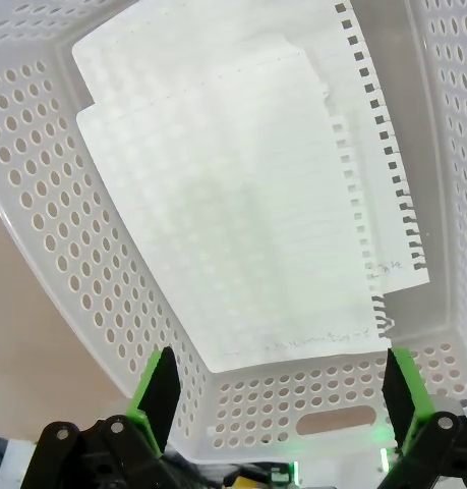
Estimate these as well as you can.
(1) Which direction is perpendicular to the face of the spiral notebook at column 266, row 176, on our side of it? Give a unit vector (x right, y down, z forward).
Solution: (-0.15, 0.52, -0.84)
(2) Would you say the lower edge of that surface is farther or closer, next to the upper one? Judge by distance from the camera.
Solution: farther
